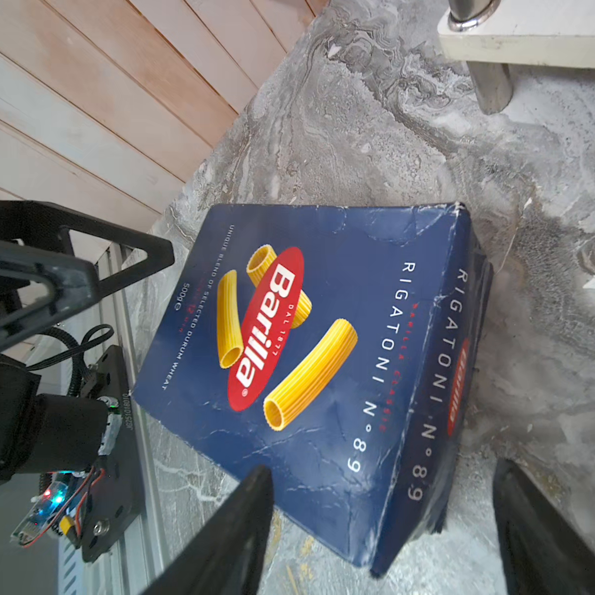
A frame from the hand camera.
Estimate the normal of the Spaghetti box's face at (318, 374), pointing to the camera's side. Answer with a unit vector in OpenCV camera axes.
(-0.64, -0.34, -0.69)
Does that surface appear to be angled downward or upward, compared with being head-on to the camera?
up
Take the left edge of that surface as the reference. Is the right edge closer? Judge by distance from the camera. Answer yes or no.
yes
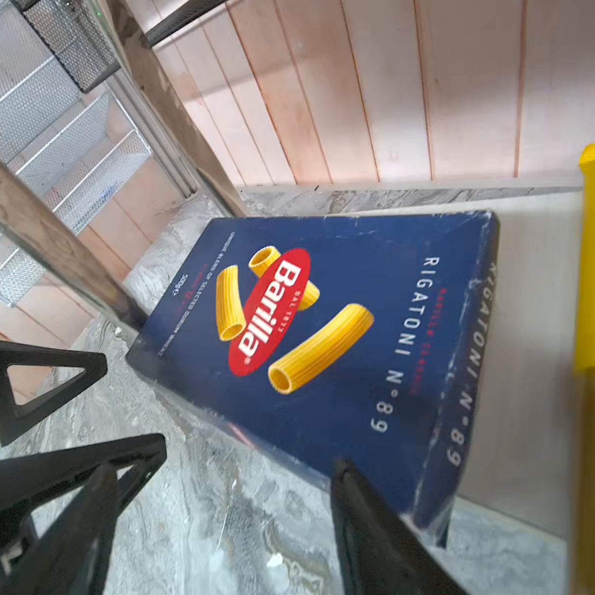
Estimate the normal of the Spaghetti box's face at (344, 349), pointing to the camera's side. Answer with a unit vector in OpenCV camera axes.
(-0.35, -0.58, -0.74)
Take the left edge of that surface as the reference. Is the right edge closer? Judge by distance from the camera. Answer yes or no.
yes
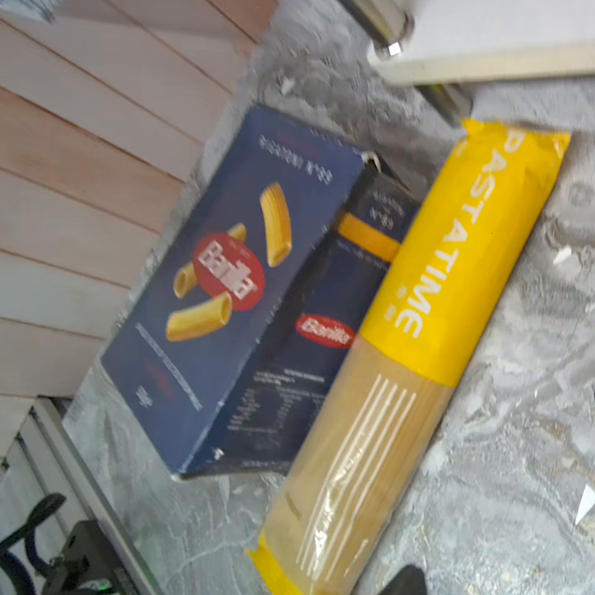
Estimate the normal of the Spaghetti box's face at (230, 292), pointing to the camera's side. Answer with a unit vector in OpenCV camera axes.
(-0.77, -0.35, -0.53)
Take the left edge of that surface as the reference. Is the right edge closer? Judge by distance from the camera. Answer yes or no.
yes
